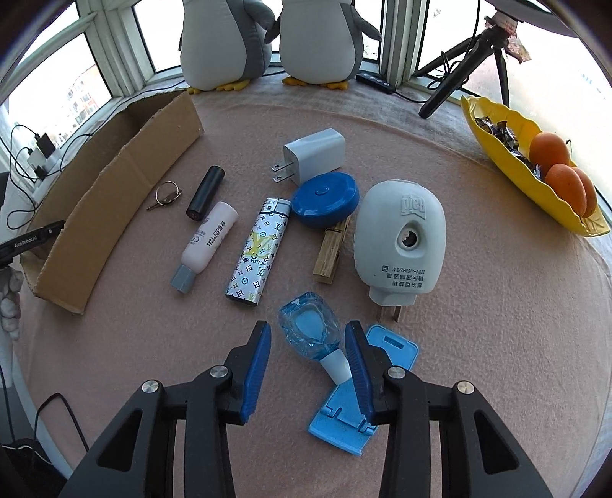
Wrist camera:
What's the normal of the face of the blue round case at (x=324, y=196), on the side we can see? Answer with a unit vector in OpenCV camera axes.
(-0.34, -0.56, -0.75)

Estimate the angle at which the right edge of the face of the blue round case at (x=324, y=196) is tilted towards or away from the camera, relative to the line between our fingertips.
20 degrees towards the camera

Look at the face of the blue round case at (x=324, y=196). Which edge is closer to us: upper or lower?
the lower edge

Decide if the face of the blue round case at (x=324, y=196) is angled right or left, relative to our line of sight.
left

